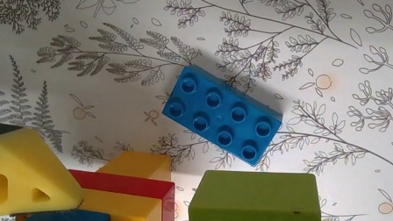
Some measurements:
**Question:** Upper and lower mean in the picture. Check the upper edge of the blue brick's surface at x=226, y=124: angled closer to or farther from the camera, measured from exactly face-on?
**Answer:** closer to the camera

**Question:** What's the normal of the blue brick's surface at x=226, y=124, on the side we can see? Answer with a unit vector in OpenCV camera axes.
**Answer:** (-0.26, 0.19, -0.95)

